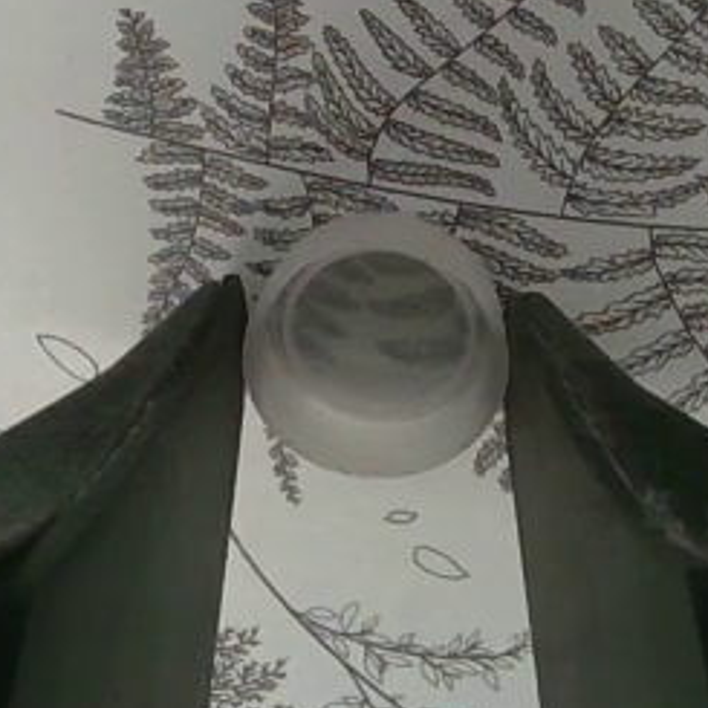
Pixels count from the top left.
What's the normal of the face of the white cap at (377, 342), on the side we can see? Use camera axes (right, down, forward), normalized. x=-0.06, y=0.17, z=-0.98
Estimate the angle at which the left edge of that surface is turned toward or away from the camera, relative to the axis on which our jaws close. away by 2°
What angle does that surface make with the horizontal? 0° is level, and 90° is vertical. 16°
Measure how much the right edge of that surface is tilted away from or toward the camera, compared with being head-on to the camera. toward by 2°
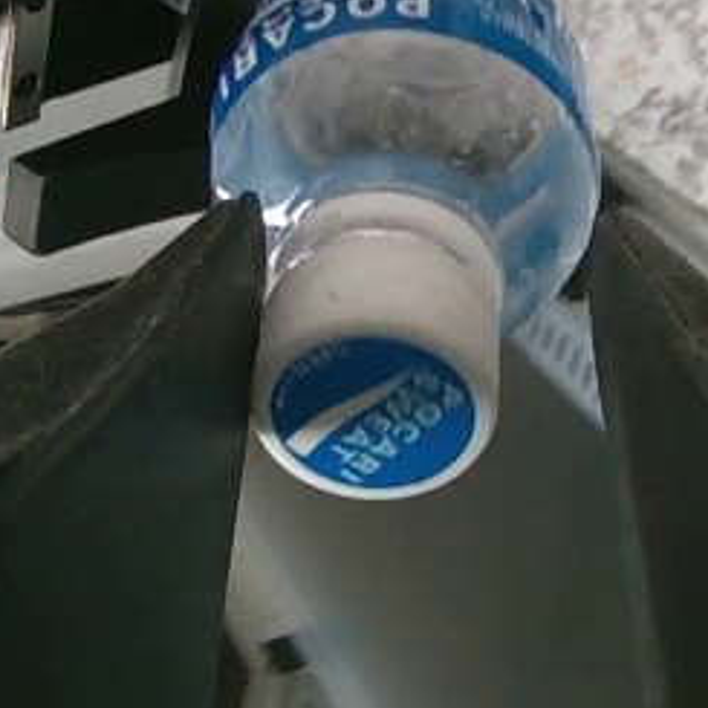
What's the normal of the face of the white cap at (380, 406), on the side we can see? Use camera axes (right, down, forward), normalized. x=-0.10, y=0.60, z=-0.79
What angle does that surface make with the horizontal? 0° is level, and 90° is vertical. 55°
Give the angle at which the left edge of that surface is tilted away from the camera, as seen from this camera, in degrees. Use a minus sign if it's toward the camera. 6
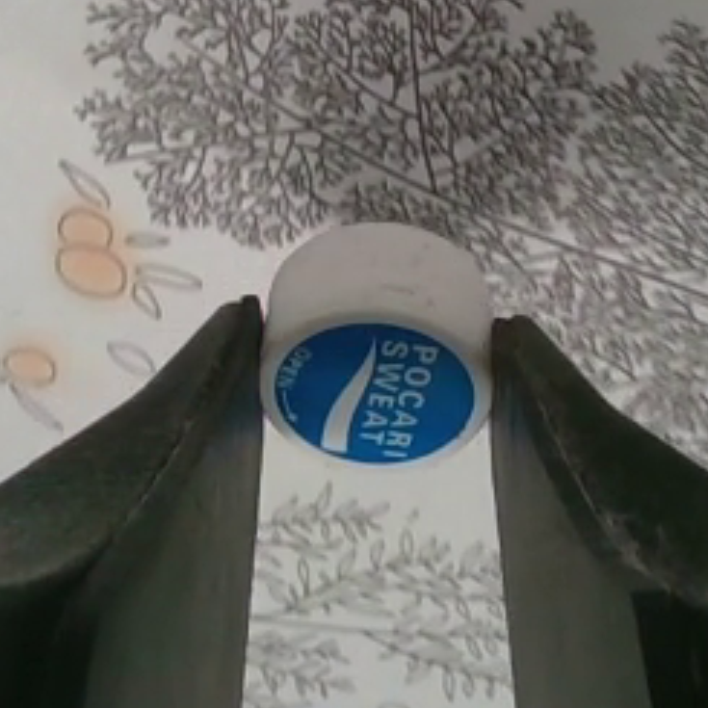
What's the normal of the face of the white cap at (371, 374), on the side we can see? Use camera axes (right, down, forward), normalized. x=-0.04, y=0.66, z=-0.75
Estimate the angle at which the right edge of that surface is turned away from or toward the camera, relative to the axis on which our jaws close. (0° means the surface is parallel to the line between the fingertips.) 0°
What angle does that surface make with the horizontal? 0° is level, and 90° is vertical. 3°
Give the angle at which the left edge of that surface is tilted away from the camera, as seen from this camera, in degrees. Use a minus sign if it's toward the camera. 2
